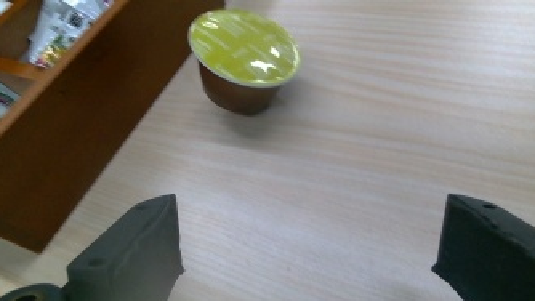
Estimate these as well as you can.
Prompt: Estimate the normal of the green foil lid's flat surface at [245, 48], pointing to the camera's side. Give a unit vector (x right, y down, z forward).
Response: [0.20, -0.55, -0.81]

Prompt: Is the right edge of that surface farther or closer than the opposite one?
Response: Farther

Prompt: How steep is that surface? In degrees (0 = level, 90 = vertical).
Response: 22 deg

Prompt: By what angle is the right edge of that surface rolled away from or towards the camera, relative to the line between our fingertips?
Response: 13 deg away from the camera

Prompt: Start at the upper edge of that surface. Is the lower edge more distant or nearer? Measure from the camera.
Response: Nearer

